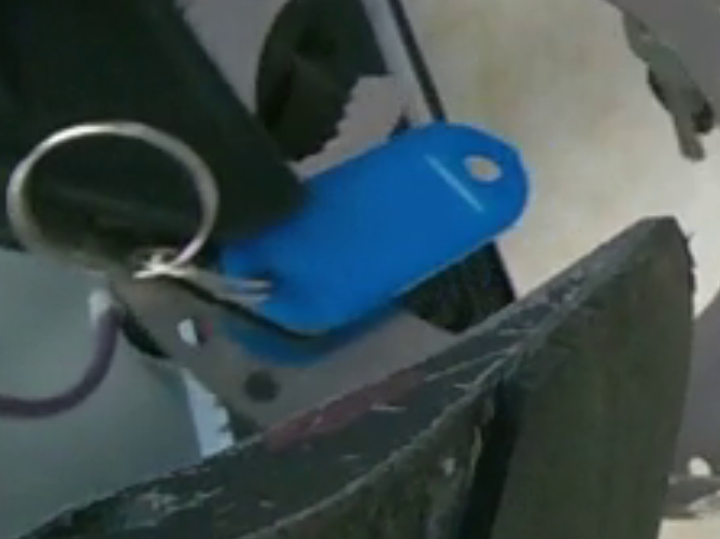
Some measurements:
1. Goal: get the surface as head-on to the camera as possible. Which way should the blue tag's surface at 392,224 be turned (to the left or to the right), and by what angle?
turn it 16 deg left
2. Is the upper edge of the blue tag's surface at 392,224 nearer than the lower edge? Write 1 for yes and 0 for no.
0
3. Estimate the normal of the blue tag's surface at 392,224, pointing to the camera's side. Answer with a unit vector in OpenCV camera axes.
[0.22, -0.50, -0.83]
